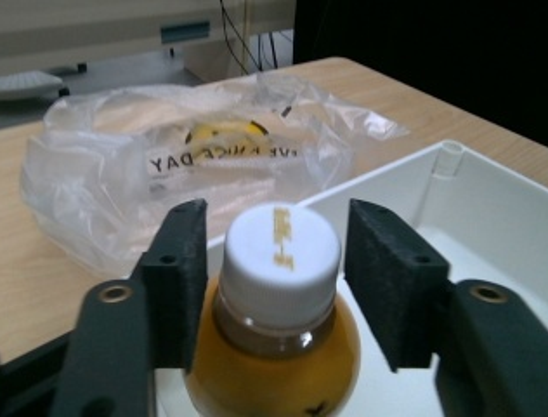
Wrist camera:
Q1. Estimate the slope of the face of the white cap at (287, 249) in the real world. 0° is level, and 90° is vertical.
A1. 2 degrees

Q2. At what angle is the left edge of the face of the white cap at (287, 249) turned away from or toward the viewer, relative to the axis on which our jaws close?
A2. toward the viewer by 4 degrees

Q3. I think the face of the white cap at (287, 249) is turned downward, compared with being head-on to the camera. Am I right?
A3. no

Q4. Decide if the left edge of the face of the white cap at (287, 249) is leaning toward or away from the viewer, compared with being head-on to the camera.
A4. toward the viewer

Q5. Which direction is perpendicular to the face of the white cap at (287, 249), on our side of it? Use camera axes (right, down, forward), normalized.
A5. x=0.13, y=-0.74, z=-0.67

